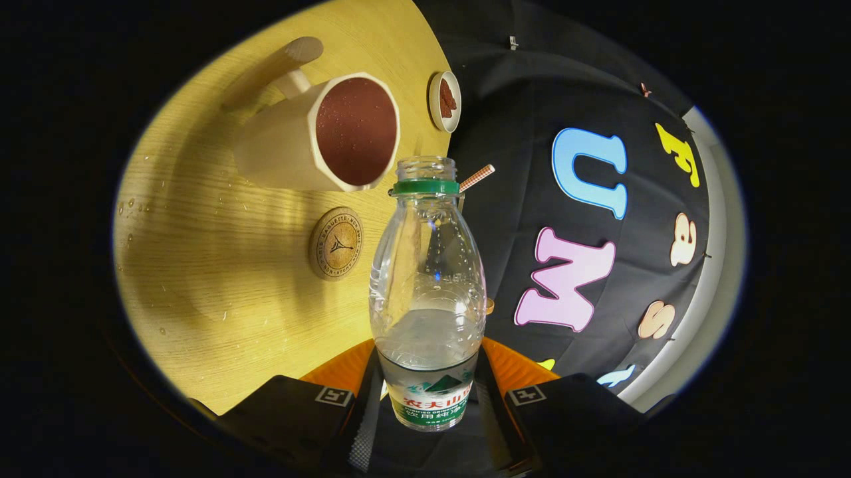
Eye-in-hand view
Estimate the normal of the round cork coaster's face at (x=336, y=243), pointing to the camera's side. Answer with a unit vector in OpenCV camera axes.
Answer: [0.92, 0.02, -0.40]
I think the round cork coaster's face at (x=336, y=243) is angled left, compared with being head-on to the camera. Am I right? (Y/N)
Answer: N
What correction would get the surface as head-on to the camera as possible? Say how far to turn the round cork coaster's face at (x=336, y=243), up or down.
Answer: turn it up by 2 degrees
